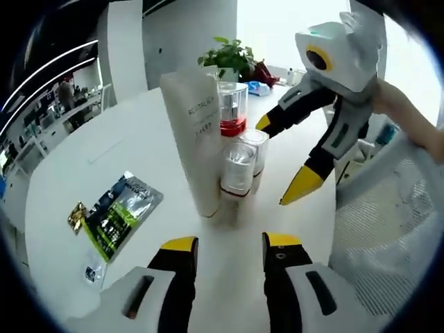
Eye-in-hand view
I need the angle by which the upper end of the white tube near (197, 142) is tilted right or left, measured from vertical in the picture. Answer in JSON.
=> {"direction": "left", "degrees": 8}
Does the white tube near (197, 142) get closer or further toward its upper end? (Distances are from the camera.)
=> closer
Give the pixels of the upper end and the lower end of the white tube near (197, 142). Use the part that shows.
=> (189, 69) and (210, 216)
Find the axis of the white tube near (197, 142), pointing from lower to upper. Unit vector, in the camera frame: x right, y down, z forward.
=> x=-0.04, y=-0.78, z=-0.63
